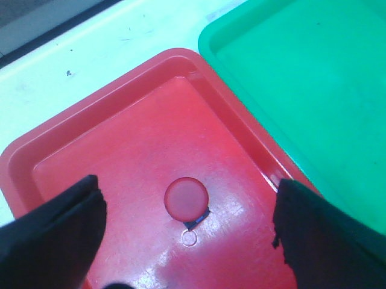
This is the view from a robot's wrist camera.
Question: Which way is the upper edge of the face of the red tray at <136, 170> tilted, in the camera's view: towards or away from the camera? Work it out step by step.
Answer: Normal (right, down, forward): [-0.04, -0.32, -0.94]
Result: away

